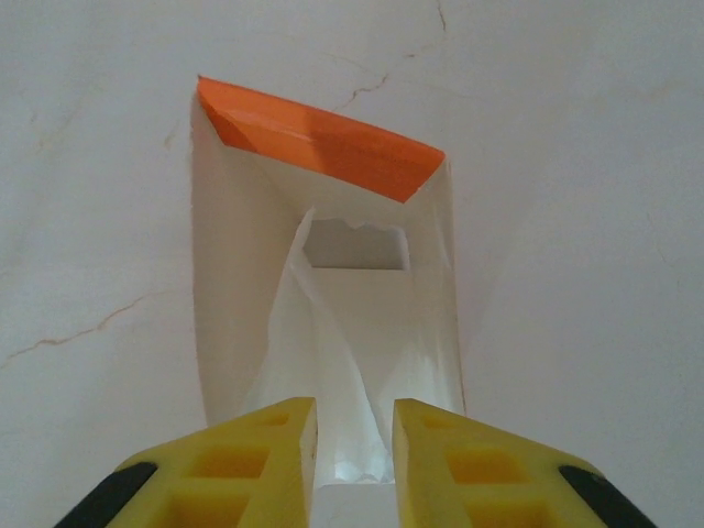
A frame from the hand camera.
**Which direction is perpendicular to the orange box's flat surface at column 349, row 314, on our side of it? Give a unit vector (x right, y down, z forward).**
[0.12, -0.09, -0.99]

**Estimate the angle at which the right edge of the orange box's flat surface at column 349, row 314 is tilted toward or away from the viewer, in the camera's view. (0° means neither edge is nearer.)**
7° away from the viewer.

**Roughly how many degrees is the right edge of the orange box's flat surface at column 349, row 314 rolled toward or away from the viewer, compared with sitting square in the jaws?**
7° away from the viewer.

